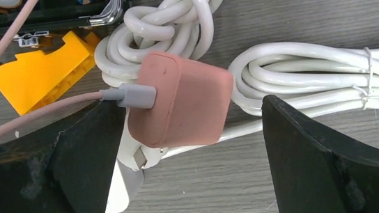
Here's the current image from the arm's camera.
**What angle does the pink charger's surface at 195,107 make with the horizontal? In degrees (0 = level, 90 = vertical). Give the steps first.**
Normal (right, down, forward): x=0.57, y=0.23, z=-0.79
Up: x=-0.14, y=0.23, z=-0.96
Result: 43 deg

